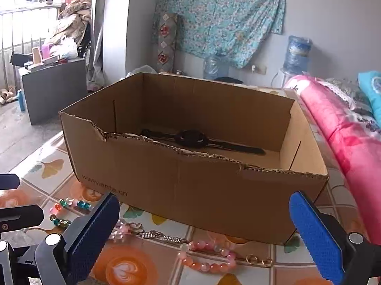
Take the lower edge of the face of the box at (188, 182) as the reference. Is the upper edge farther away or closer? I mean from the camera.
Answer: Closer.
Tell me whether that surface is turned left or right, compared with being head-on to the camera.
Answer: Left.
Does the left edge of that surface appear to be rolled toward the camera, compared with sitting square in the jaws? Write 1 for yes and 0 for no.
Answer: 0
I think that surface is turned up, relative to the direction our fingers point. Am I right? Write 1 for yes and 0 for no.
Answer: 0
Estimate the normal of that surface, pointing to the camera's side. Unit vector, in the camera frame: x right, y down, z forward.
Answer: [-0.31, 0.48, -0.82]
